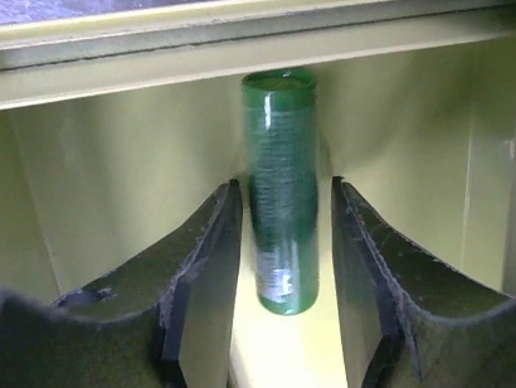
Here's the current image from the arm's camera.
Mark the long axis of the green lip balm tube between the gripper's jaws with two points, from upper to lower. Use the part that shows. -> 278,70 and 288,314
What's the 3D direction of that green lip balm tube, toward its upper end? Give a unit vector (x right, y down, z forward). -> x=-0.06, y=-0.88, z=-0.48
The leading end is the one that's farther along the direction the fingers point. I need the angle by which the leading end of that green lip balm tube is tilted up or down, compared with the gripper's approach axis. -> up by 61 degrees
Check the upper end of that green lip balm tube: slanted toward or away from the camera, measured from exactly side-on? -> toward the camera
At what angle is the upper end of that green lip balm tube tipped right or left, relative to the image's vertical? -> left by 2 degrees
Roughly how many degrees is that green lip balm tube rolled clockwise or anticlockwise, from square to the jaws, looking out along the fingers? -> anticlockwise by 2 degrees
